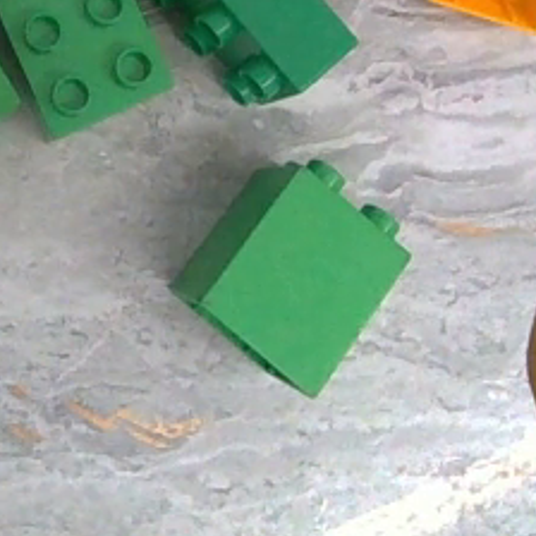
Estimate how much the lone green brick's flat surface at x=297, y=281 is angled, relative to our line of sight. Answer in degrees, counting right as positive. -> 19
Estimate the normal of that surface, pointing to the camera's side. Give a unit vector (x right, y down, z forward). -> [0.29, 0.11, -0.95]
